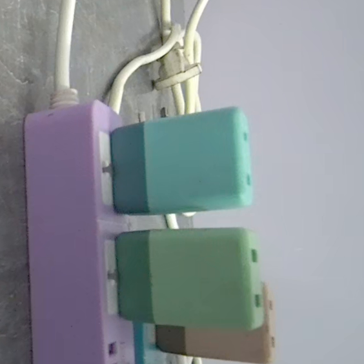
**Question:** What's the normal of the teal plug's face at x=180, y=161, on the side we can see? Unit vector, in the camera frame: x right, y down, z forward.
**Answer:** (-0.15, -0.08, -0.99)

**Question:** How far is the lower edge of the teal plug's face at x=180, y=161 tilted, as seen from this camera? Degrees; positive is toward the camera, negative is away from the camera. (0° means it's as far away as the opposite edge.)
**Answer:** 6

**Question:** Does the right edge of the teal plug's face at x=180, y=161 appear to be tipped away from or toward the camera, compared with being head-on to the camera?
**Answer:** toward

